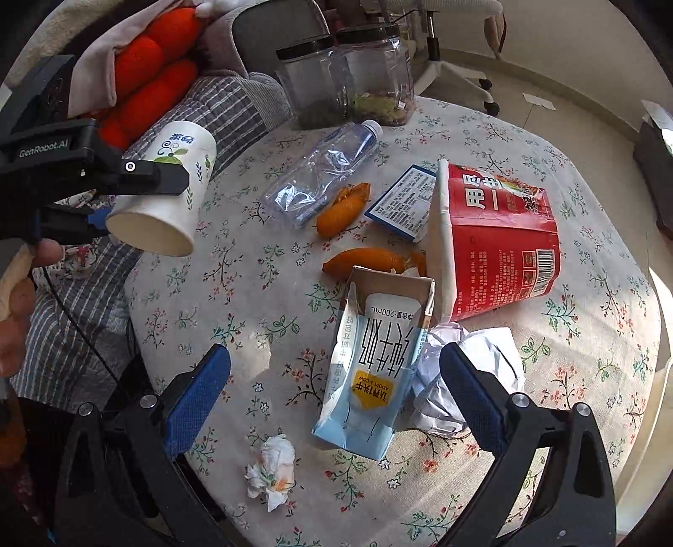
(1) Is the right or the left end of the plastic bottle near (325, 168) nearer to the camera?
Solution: The left end.
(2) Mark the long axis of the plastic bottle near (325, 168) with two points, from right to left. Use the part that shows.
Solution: (376, 121) and (277, 218)
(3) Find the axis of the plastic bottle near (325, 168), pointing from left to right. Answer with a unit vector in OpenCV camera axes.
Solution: x=0.60, y=-0.77, z=0.21
